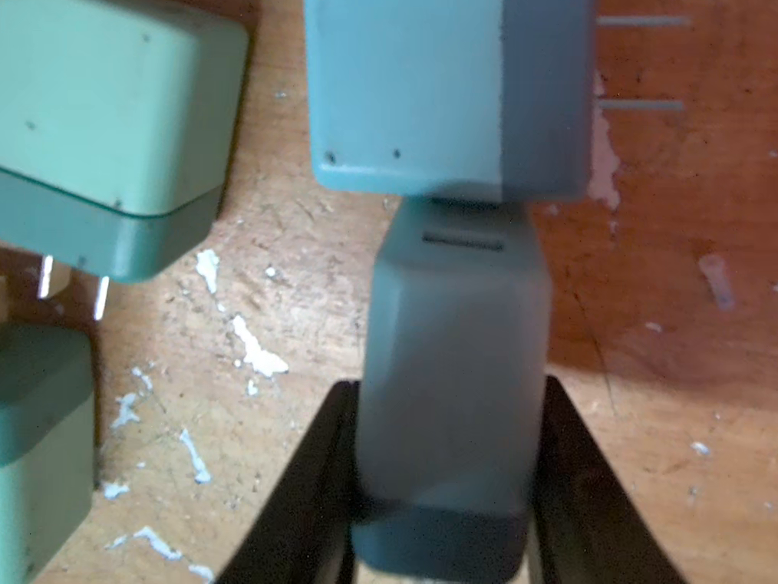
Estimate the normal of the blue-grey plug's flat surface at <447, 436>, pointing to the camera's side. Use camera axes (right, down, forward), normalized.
[-0.10, 0.40, -0.91]
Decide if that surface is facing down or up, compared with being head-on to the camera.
Down
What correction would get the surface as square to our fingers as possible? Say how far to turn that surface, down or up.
Turn it 21° down
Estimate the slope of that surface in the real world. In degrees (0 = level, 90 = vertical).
8°
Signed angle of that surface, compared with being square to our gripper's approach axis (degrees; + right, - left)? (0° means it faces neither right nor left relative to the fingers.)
0
